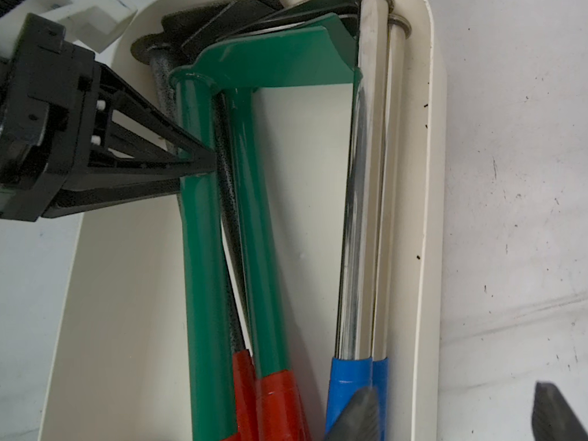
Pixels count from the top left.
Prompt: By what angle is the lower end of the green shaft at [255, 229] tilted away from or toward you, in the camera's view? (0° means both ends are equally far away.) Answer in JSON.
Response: {"direction": "toward", "degrees": 21}

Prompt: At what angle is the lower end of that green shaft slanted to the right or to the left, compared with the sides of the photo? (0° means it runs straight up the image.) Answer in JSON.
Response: {"direction": "right", "degrees": 8}

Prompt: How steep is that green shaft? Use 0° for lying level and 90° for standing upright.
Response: 4 degrees

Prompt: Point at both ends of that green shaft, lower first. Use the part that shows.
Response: [274, 373] and [237, 88]

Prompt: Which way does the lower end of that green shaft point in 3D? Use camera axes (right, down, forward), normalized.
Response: x=0.17, y=0.93, z=-0.34

